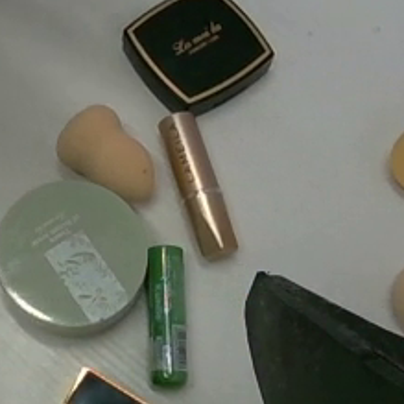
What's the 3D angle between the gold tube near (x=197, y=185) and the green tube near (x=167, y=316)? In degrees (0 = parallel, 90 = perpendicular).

16°.

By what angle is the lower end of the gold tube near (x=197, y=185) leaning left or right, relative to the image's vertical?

Right by 19°.

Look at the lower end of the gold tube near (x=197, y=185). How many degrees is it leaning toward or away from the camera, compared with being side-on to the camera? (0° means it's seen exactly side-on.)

Toward the camera by 20°.

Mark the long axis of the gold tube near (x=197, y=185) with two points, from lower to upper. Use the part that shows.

(x=223, y=258) and (x=172, y=113)

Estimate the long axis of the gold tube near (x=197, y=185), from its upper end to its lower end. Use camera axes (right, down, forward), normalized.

(0.31, 0.90, -0.31)

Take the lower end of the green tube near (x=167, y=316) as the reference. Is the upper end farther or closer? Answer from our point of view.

Farther.

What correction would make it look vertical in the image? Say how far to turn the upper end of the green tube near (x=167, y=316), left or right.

Turn it right by 1°.

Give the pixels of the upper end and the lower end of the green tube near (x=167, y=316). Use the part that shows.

(x=165, y=246) and (x=168, y=388)

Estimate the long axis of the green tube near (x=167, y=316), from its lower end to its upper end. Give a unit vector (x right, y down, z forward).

(-0.03, -0.94, 0.34)

